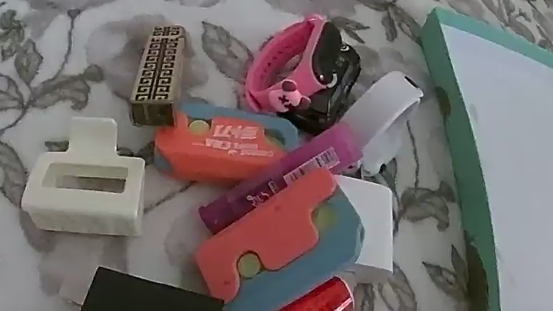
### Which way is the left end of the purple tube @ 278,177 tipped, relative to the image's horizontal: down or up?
Down

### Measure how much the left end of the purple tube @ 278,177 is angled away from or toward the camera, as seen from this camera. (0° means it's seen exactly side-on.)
Away by 3°

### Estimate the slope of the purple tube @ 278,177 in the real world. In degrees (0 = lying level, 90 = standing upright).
27°

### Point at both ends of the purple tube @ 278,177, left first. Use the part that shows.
201,221 and 353,134

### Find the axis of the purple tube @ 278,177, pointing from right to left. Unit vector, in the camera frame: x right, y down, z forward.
x=-0.86, y=0.50, z=0.02

